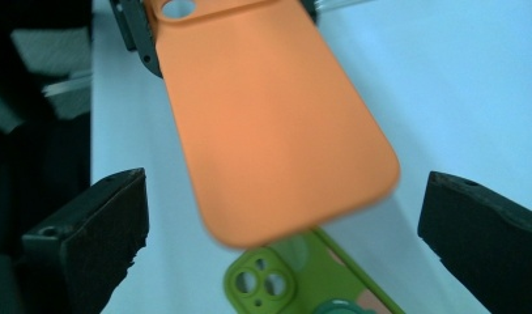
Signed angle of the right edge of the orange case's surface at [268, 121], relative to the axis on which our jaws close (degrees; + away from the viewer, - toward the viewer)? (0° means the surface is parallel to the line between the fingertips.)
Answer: -2
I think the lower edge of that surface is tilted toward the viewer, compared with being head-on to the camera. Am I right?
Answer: Yes
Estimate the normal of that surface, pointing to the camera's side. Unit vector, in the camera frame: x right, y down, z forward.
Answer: (0.01, -0.46, -0.89)
